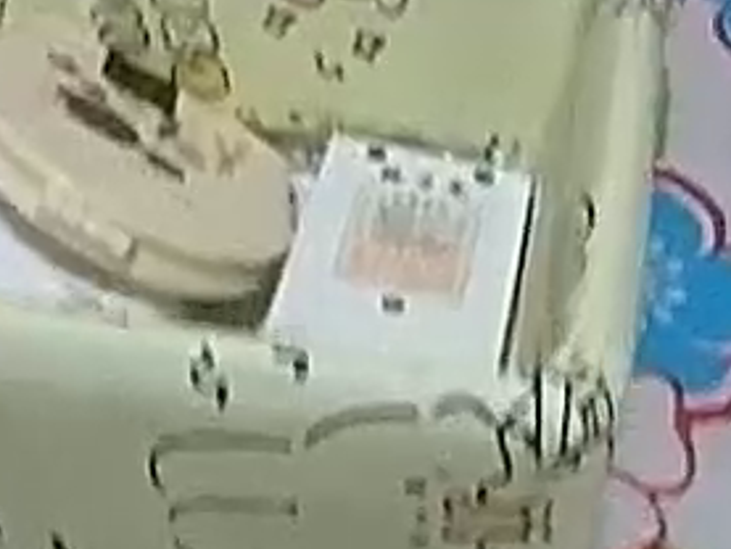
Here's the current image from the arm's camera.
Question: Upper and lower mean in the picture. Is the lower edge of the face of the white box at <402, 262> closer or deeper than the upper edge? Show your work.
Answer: Normal (right, down, forward): [0.09, -0.73, -0.68]
Result: closer

